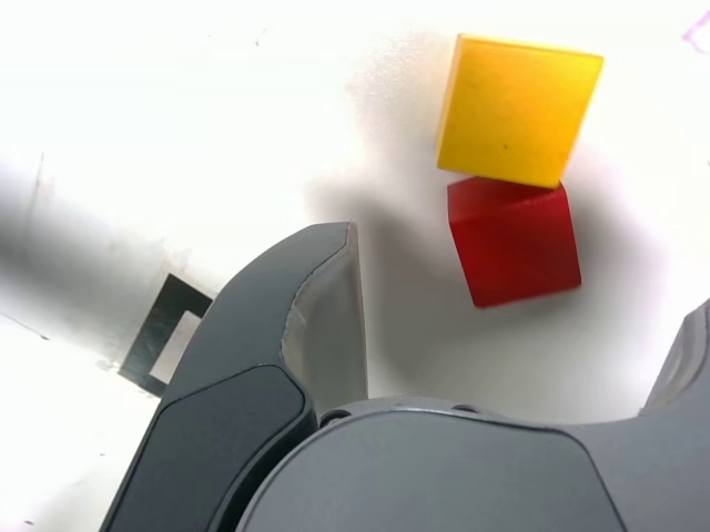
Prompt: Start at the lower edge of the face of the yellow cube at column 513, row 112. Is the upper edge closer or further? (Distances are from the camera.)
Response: closer

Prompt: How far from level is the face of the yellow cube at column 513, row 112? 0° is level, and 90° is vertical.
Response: 4°

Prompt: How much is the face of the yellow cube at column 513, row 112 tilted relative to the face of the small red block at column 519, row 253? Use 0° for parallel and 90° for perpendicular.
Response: 4°

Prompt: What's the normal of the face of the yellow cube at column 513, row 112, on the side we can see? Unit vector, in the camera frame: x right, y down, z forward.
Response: x=-0.20, y=0.55, z=-0.81

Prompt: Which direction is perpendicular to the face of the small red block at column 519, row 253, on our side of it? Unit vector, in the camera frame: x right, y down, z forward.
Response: x=-0.16, y=0.51, z=-0.84

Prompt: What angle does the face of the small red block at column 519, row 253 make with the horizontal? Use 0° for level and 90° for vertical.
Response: 0°

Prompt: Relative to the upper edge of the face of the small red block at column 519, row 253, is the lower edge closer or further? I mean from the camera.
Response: further

